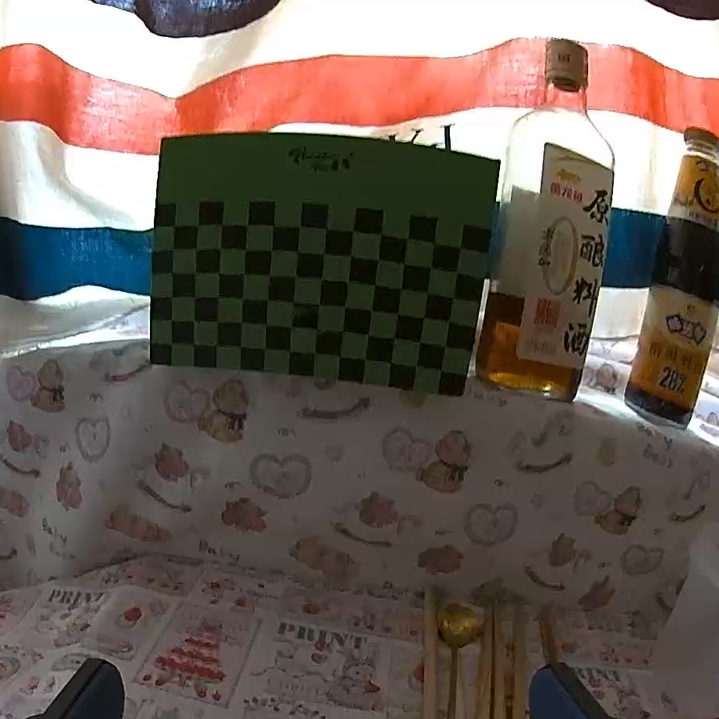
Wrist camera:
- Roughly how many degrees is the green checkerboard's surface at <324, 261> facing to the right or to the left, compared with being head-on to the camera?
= left by 5°
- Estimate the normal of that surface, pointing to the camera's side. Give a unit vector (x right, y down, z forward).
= x=-0.02, y=0.21, z=-0.98
